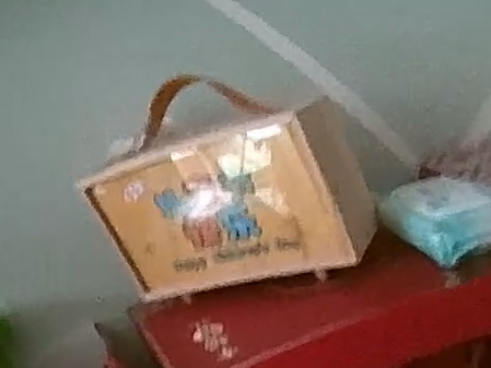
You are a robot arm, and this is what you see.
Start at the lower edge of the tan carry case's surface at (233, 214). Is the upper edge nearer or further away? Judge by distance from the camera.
Nearer
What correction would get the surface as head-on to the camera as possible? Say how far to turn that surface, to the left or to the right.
Turn it 20 degrees to the right
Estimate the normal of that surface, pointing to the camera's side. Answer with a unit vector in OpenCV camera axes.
[-0.31, 0.28, -0.91]
